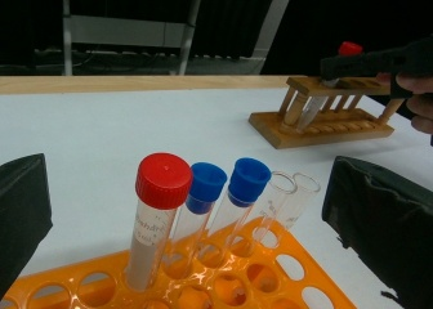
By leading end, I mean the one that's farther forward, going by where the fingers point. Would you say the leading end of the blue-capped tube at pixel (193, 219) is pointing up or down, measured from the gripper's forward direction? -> Down
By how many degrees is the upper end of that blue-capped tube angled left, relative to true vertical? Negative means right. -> 0
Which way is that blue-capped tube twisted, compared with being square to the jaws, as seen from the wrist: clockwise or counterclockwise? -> Clockwise
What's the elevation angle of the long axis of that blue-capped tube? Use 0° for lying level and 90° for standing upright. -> 90 degrees
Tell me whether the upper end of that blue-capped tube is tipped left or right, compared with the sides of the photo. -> Right
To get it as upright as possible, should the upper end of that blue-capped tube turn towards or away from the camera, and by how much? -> 0 degrees
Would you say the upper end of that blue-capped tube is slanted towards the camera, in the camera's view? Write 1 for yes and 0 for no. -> 1
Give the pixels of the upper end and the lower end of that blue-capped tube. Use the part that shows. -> (213, 165) and (171, 277)
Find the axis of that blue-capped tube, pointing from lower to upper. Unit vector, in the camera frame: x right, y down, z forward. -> [0.28, -0.77, -0.57]
